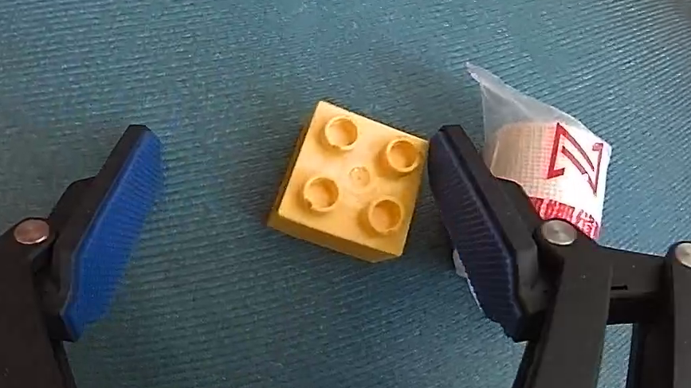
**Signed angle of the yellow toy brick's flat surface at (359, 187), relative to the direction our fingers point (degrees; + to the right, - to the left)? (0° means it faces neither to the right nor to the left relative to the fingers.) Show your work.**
Normal (right, down, forward): x=0.23, y=-0.09, z=-0.97
Fingers: x=-0.11, y=-0.60, z=0.79
Result: 8

